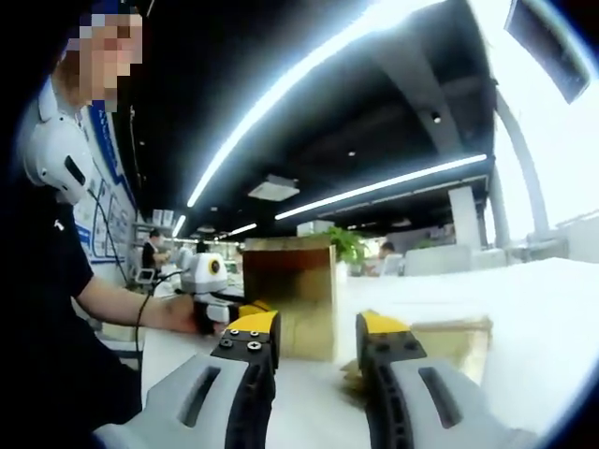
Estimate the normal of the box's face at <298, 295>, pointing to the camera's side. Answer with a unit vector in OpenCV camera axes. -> (-0.33, -0.10, -0.94)
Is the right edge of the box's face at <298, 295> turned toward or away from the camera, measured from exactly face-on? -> toward
